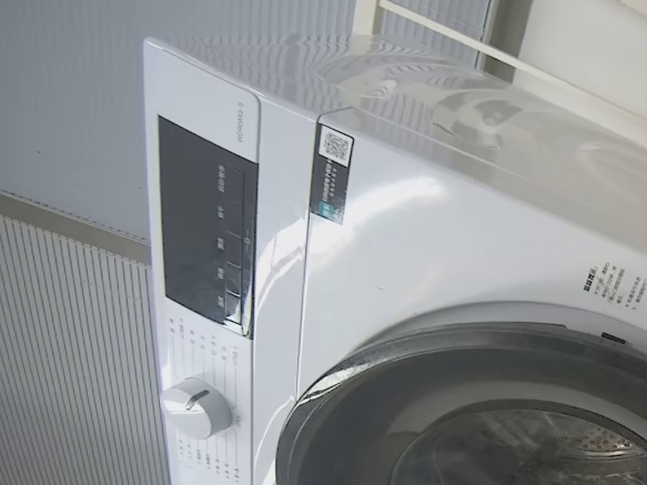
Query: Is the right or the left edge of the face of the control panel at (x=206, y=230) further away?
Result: the left edge
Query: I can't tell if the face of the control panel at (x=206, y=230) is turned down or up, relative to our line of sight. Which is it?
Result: down
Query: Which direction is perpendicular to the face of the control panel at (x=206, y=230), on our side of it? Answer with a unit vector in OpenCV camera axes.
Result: [-0.55, 0.28, -0.79]
